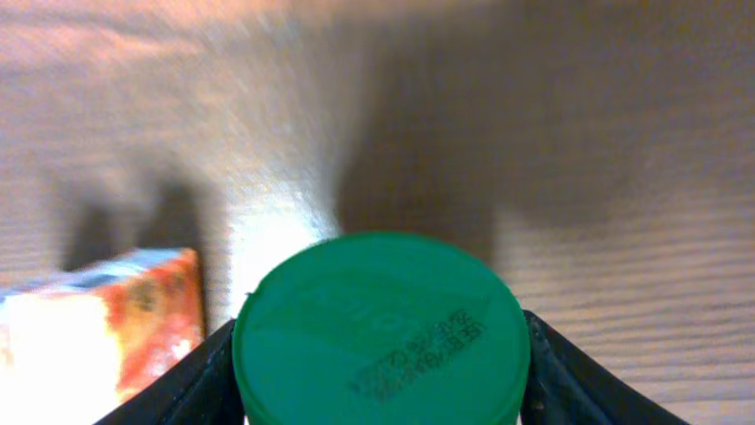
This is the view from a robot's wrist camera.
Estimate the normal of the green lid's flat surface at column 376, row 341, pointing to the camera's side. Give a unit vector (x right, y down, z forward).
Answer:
[0.02, -0.69, -0.72]
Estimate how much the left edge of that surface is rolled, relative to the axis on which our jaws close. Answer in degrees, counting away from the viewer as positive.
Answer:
-1
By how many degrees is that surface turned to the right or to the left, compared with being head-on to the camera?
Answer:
to the right by 1 degree
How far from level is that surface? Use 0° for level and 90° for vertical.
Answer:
53 degrees
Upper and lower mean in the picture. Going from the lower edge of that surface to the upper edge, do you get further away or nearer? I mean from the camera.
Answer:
further away
